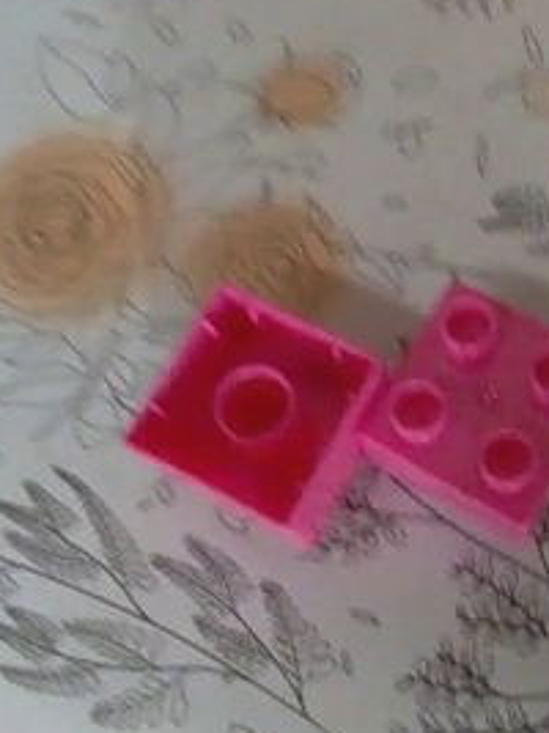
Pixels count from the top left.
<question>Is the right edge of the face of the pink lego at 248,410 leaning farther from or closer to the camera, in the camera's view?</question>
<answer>Closer.</answer>
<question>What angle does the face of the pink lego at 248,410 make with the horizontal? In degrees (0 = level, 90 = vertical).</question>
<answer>5 degrees.</answer>
